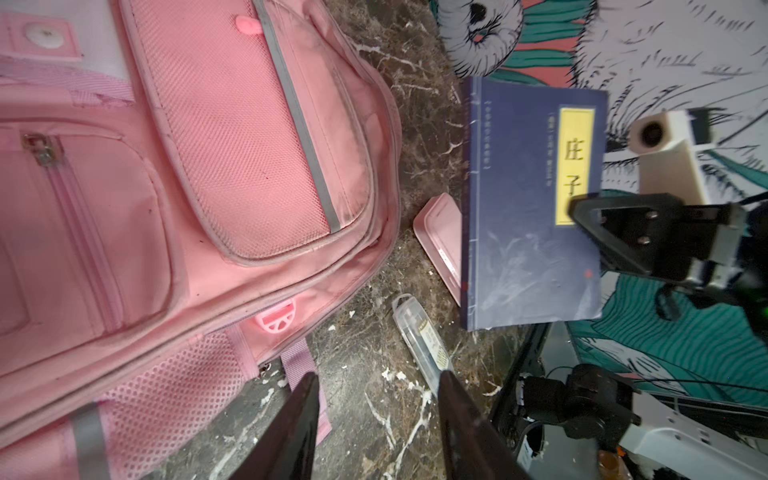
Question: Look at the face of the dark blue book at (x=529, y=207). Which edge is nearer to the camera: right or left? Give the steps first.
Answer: Normal (right, down, forward): [0.23, 0.09, -0.97]
Result: The left edge.

